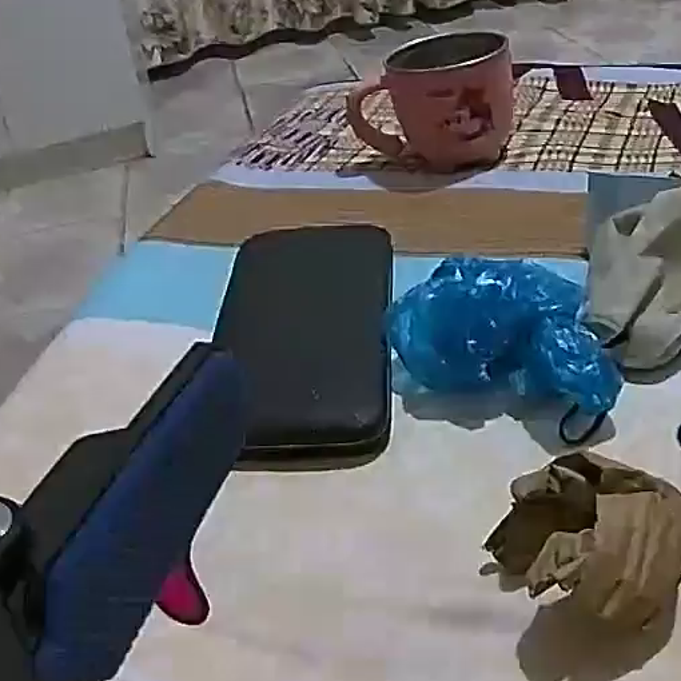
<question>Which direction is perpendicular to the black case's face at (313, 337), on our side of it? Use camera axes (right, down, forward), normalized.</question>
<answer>(-0.15, -0.78, -0.61)</answer>
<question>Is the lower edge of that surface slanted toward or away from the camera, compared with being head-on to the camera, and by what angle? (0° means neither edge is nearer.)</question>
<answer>toward the camera by 52°</answer>
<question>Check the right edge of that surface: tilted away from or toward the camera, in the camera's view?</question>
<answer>toward the camera</answer>
